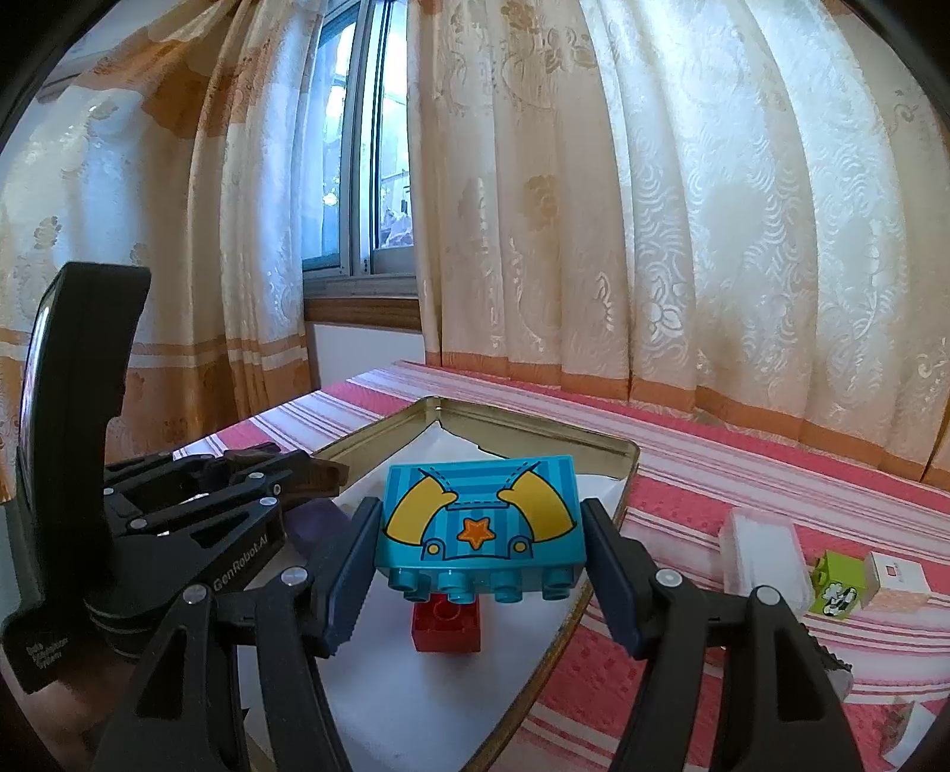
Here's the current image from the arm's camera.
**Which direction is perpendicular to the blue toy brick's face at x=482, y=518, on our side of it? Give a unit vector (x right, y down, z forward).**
x=-0.12, y=-0.72, z=-0.68

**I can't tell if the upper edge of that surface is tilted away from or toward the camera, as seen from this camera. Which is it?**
Away from the camera.

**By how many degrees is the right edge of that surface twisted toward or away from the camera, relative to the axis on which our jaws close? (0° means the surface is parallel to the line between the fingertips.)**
7° toward the camera.

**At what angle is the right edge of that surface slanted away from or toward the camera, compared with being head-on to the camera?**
7° toward the camera.

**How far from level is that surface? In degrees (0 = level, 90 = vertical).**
25°.

